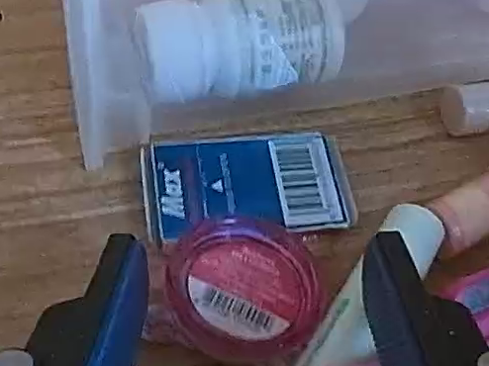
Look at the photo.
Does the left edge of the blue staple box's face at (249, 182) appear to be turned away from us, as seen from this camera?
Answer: no
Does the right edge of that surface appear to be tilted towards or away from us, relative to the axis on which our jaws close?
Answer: away from us
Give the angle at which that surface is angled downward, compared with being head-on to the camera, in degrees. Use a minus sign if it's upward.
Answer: -29
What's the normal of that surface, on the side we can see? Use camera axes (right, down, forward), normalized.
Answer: (0.16, -0.47, -0.87)
